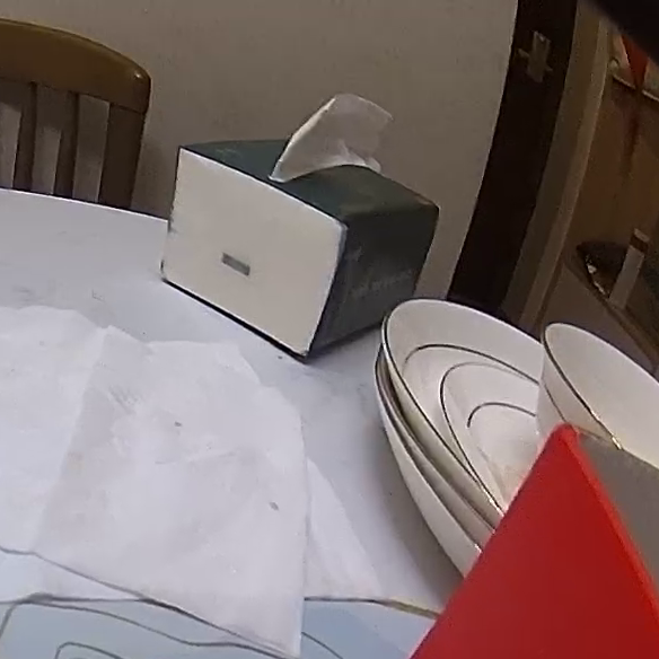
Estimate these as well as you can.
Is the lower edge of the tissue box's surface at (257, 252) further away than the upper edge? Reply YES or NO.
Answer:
YES
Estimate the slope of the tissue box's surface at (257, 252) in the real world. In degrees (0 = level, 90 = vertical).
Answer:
90 degrees
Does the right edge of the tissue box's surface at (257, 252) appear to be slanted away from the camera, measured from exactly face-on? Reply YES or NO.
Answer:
NO
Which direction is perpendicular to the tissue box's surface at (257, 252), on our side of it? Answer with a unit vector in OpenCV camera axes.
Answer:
[-0.43, 0.21, -0.88]
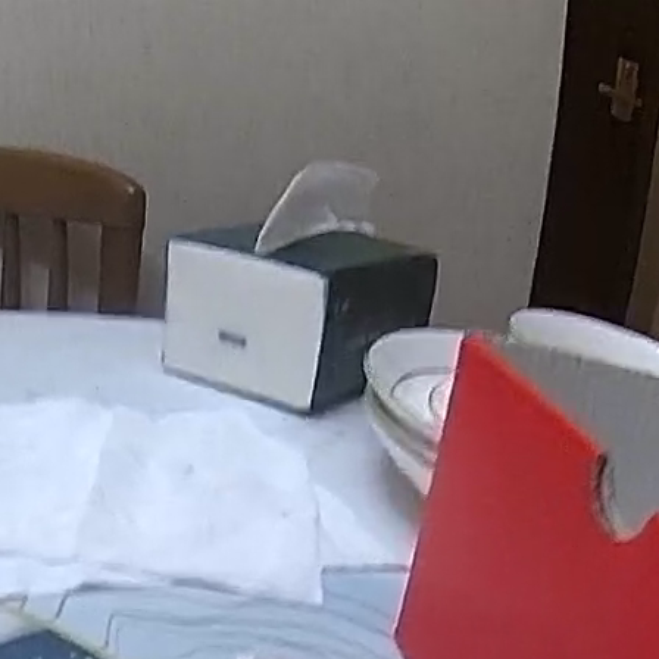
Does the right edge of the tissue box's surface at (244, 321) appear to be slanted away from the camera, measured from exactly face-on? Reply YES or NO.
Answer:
NO
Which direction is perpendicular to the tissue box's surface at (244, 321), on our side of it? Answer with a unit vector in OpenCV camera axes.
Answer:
[-0.44, 0.16, -0.89]
